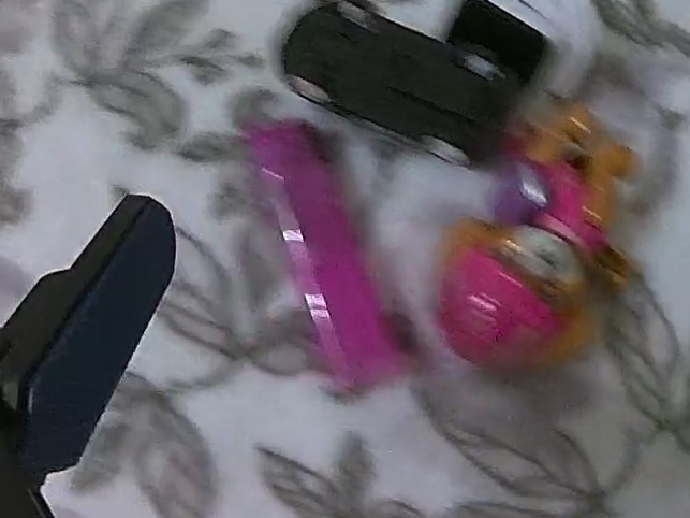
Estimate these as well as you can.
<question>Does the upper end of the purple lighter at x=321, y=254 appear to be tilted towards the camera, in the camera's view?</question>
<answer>nope</answer>
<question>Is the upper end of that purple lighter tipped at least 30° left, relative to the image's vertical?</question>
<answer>nope</answer>
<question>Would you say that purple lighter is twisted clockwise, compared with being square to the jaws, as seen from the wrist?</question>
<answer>nope</answer>
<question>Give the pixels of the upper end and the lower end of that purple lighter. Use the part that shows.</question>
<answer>x=272, y=120 and x=376, y=384</answer>
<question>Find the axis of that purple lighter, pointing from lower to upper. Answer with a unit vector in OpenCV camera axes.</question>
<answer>(-0.36, -0.92, 0.18)</answer>
